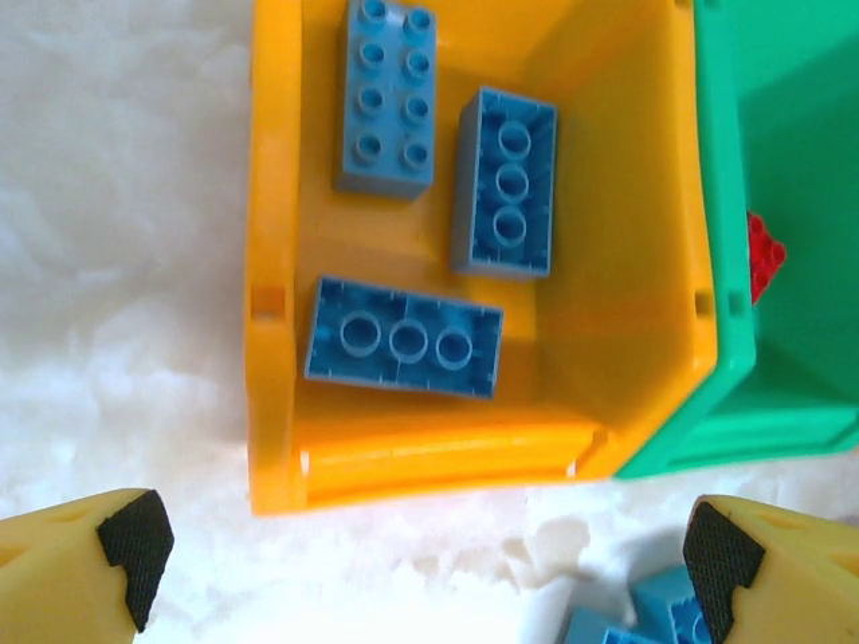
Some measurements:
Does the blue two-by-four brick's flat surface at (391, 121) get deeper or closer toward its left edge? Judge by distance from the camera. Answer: closer
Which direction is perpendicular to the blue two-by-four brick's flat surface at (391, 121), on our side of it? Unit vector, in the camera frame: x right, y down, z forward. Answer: (0.33, -0.06, -0.94)
